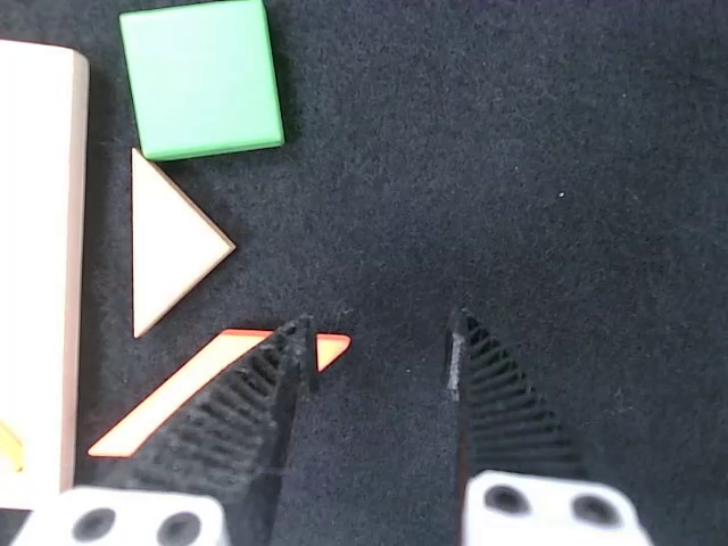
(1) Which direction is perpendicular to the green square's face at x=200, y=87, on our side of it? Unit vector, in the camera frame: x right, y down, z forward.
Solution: x=0.06, y=0.10, z=-0.99
